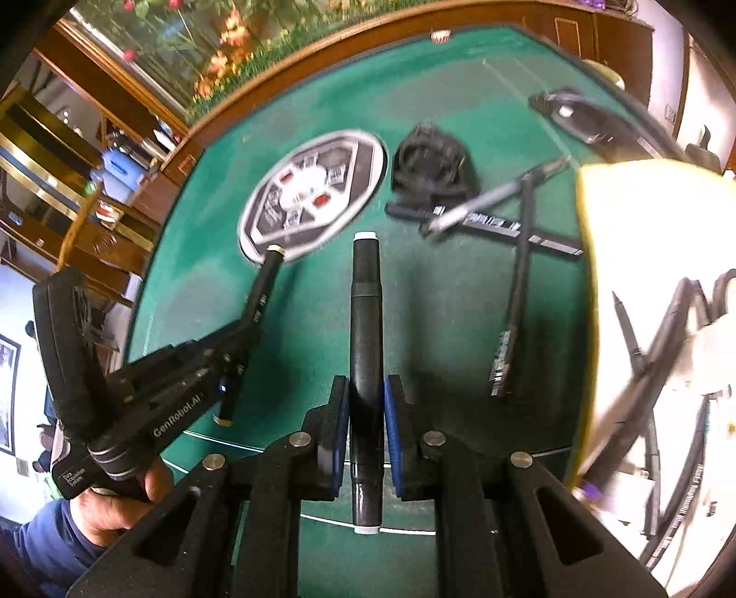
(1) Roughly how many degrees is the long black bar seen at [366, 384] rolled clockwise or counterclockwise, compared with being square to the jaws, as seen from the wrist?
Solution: 0 degrees
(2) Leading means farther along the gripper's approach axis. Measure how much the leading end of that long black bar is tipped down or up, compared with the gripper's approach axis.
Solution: up by 58 degrees
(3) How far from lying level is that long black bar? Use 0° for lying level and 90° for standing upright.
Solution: 5 degrees
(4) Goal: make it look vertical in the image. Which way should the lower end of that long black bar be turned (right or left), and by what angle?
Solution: 0 degrees
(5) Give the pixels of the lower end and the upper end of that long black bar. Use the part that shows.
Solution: [367, 533] and [365, 232]
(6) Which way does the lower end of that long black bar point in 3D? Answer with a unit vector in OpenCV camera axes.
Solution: [0.01, 0.94, -0.33]
